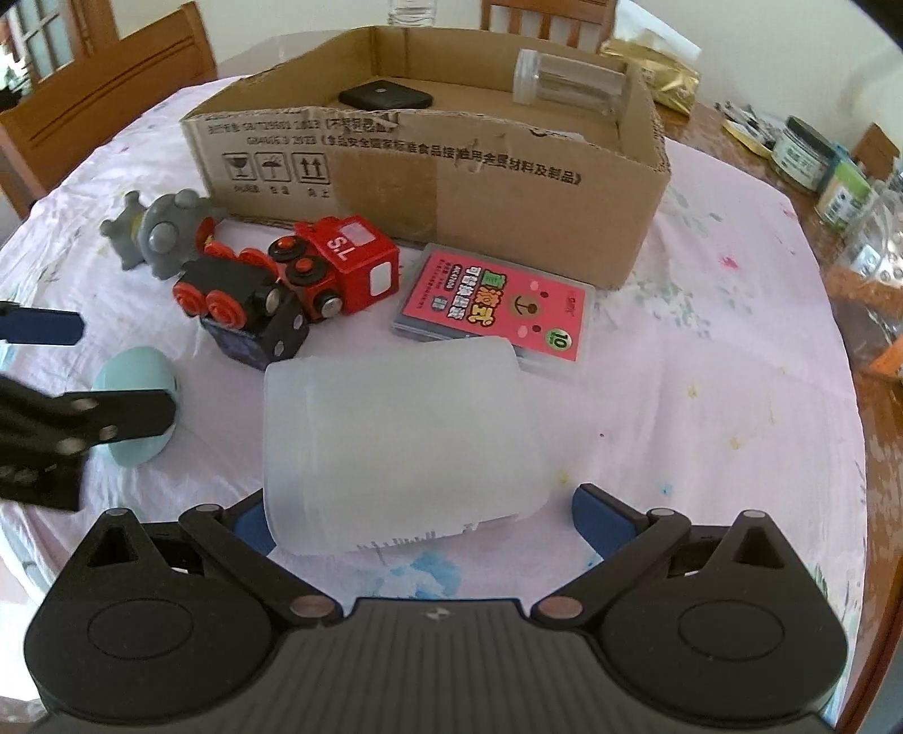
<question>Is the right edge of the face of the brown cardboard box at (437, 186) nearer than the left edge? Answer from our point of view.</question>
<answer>yes</answer>
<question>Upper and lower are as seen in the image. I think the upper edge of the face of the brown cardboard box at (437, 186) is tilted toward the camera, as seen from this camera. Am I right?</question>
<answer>yes</answer>
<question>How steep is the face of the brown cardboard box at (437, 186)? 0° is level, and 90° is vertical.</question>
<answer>89°</answer>
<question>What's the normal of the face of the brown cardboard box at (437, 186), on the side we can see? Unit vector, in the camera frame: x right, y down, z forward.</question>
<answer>(-0.28, 0.80, -0.54)</answer>
